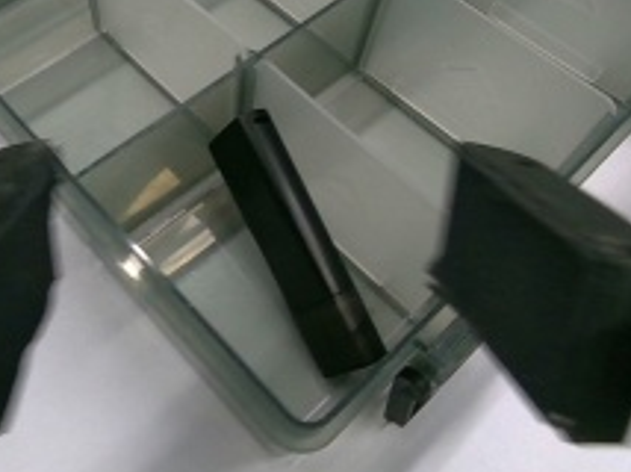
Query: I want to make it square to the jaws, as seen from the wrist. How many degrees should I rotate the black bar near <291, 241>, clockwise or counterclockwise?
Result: turn it CW by 29°
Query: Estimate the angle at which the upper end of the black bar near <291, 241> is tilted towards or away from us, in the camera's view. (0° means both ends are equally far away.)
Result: away by 3°
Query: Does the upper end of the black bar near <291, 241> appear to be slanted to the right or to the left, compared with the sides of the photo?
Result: left
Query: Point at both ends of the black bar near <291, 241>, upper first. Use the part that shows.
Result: <230, 121> and <355, 368>
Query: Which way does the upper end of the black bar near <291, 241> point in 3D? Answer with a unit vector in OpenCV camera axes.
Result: [-0.45, -0.89, 0.04]
